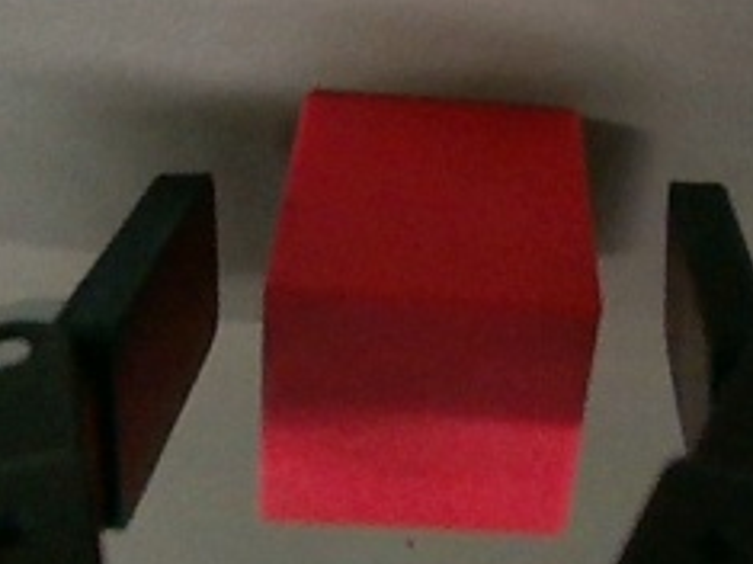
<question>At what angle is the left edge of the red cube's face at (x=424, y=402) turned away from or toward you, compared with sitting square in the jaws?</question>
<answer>toward me by 1 degree</answer>
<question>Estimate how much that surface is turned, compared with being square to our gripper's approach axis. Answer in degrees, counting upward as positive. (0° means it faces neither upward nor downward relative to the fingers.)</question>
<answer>-13</answer>
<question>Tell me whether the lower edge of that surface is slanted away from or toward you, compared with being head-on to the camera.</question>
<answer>away from me</answer>
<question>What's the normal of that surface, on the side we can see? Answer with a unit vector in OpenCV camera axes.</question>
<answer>[-0.07, 0.62, -0.78]</answer>
